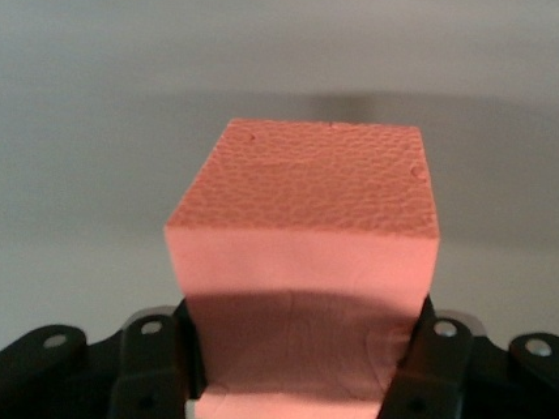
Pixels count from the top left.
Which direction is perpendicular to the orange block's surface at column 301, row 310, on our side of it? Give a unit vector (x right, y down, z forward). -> [-0.12, 0.56, -0.82]
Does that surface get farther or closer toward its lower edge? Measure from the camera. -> farther
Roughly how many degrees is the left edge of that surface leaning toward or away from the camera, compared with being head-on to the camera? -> away from the camera by 7 degrees
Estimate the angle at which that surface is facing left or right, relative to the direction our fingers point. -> left by 1 degree
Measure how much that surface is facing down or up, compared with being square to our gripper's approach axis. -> down by 18 degrees
